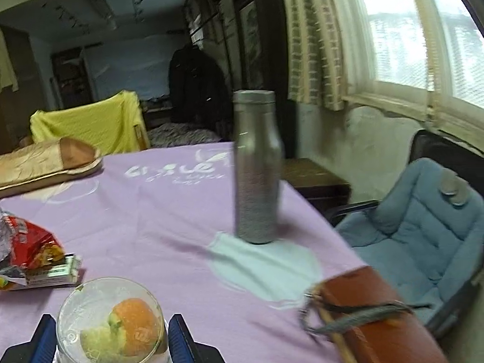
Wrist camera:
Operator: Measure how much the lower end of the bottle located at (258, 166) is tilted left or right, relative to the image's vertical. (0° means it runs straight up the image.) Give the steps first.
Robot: Ends: lower (256, 243); upper (252, 89)
Result: Right by 1°.
